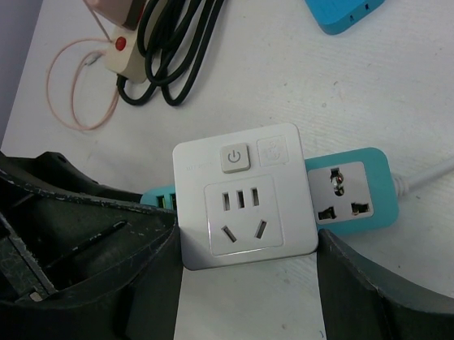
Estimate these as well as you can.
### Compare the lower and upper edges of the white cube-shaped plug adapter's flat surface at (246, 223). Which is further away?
the upper edge

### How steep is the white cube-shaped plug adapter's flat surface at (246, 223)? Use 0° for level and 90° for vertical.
24 degrees

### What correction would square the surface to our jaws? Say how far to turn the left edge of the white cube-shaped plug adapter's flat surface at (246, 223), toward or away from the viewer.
turn it 7 degrees toward the viewer

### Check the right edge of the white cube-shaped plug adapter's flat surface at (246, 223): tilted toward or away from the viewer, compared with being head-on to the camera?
toward the viewer

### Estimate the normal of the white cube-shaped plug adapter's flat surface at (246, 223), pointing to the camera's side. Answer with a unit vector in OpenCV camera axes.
x=-0.20, y=-0.30, z=-0.93

